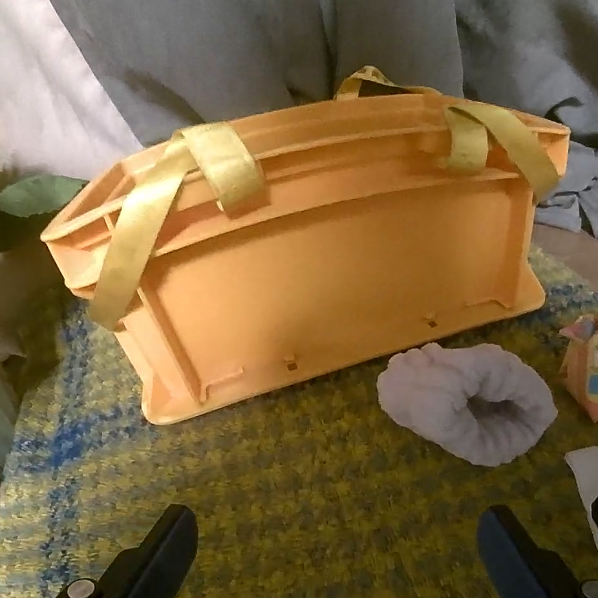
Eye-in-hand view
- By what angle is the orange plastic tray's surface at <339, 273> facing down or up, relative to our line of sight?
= 31° down
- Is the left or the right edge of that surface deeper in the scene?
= right
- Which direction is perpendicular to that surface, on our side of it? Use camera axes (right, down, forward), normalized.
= x=0.23, y=0.54, z=-0.81
